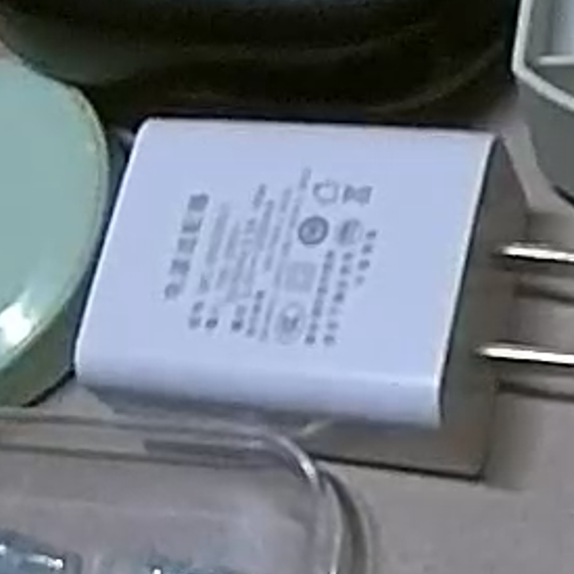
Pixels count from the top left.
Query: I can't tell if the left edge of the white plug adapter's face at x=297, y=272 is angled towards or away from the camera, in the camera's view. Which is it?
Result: Away
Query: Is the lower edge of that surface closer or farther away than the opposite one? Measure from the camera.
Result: Closer
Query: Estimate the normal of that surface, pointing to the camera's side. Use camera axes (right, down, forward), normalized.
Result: [-0.34, -0.38, -0.86]
